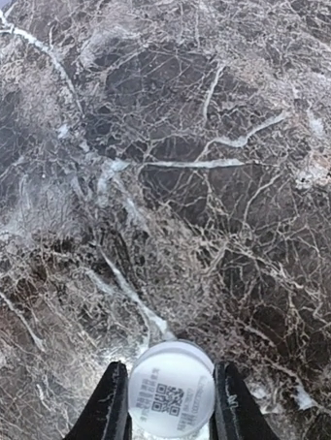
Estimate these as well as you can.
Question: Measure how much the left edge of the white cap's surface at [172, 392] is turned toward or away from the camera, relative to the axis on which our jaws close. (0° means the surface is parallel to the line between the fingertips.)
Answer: away by 8°

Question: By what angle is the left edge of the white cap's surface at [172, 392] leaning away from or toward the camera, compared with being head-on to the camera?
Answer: away by 8°

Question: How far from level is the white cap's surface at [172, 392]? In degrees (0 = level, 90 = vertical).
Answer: 7°

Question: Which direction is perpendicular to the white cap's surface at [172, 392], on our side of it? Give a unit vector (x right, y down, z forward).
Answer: (-0.15, -0.28, -0.95)

